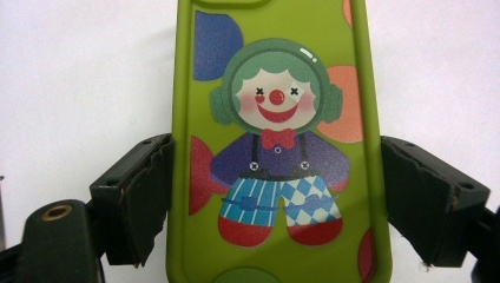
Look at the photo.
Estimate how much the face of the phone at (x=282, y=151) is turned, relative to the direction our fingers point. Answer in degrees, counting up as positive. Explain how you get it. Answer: Normal (right, down, forward): [0.00, -0.17, -0.99]
Fingers: [0.00, -0.30, 0.95]
Result: 27
